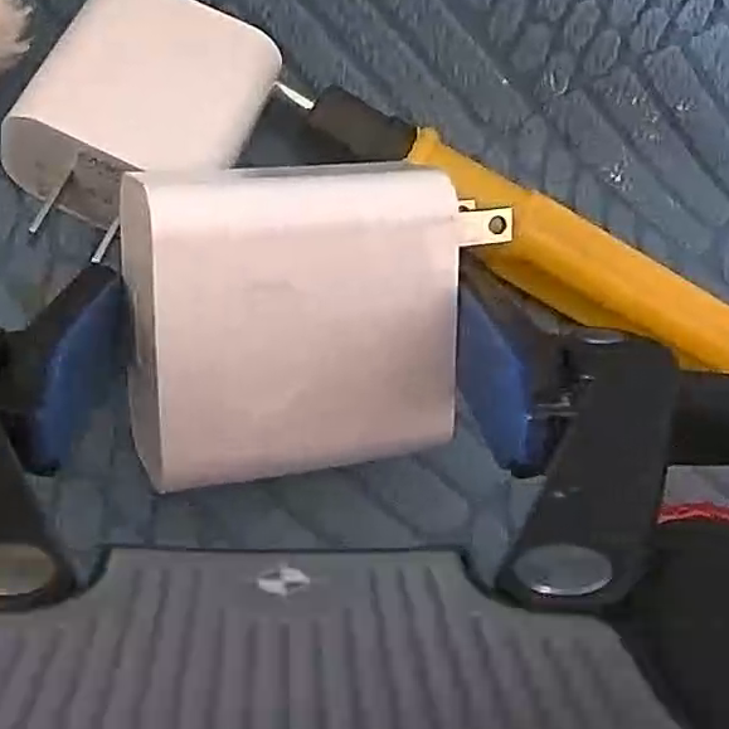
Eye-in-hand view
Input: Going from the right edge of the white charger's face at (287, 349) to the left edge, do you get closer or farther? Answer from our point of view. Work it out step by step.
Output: Normal (right, down, forward): (0.29, 0.29, -0.91)
Result: closer
